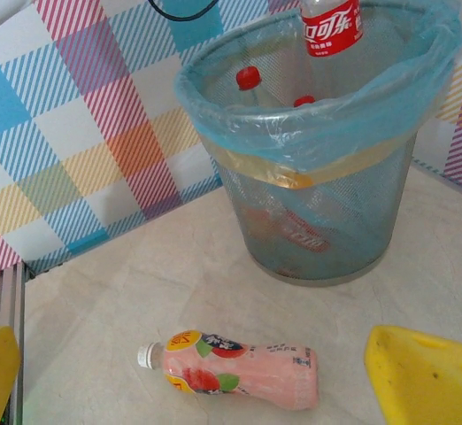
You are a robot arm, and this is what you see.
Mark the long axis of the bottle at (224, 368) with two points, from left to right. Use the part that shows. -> (138, 352) and (318, 384)
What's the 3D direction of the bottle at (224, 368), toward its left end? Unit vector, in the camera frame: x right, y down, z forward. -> (-0.97, -0.02, 0.23)
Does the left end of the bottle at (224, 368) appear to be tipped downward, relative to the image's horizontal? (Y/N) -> N
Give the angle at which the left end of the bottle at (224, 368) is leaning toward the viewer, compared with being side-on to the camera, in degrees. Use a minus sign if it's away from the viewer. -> -13
